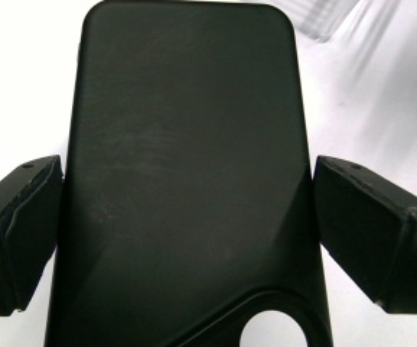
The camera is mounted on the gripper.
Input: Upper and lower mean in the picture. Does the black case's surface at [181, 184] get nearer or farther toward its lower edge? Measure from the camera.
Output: Nearer.
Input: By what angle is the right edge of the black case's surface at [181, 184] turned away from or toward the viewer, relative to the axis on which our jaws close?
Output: Away by 2°.
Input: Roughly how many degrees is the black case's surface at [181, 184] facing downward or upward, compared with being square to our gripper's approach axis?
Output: Up by 33°.
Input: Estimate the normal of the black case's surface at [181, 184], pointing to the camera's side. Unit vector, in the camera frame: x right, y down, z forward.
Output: x=0.16, y=-0.27, z=-0.95
